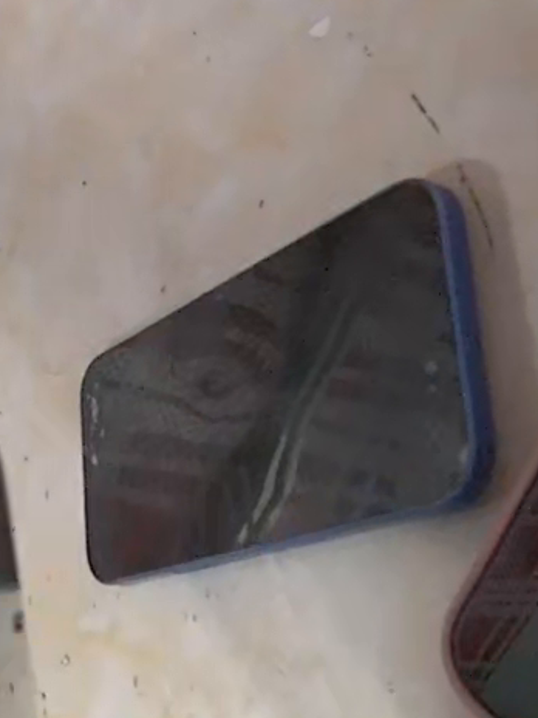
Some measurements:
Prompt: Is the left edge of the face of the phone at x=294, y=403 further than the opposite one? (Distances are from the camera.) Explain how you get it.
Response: Normal (right, down, forward): [-0.74, -0.14, -0.66]
Result: yep

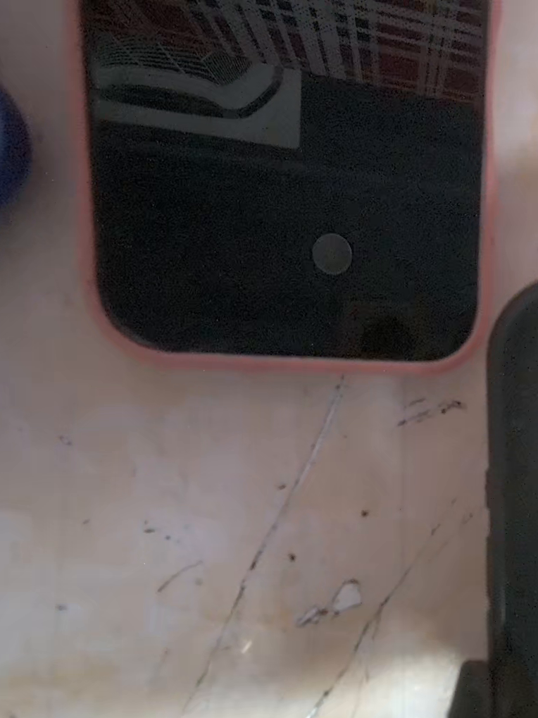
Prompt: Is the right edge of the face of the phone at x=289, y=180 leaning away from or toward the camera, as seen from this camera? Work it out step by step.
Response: Normal (right, down, forward): [-0.20, 0.02, -0.98]
Result: toward the camera

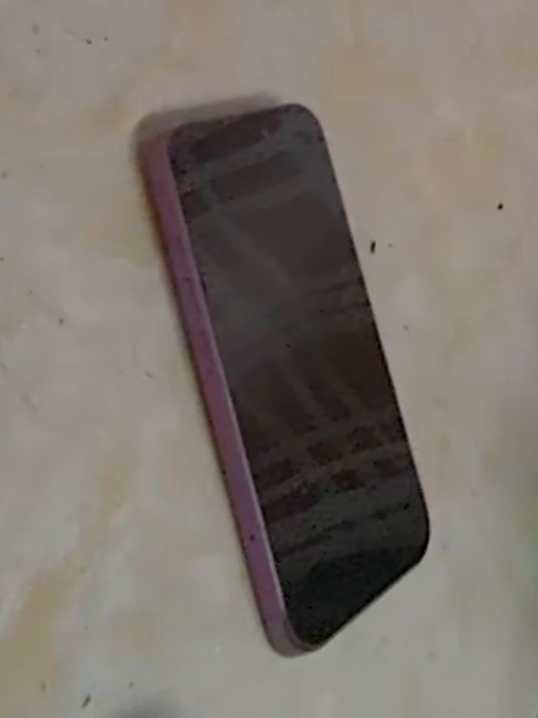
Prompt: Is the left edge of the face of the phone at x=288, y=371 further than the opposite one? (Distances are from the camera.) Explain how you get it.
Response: Normal (right, down, forward): [0.71, -0.22, -0.67]
Result: nope

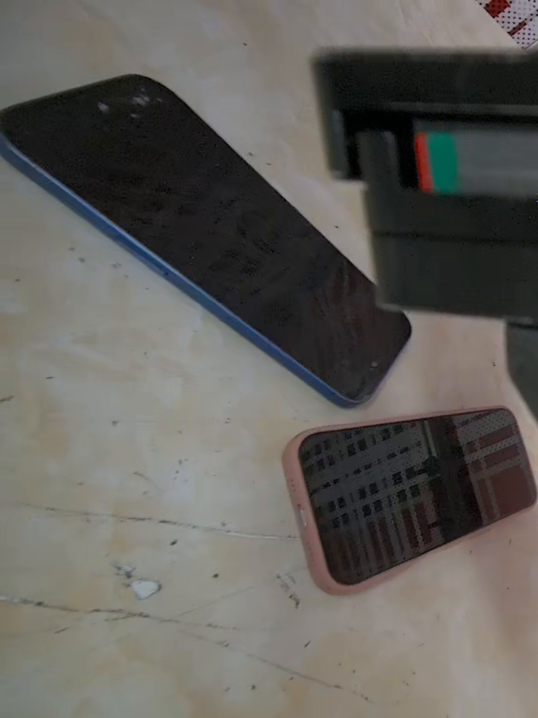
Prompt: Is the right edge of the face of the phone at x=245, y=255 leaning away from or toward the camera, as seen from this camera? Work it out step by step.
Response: Normal (right, down, forward): [0.43, -0.36, -0.83]
Result: away from the camera

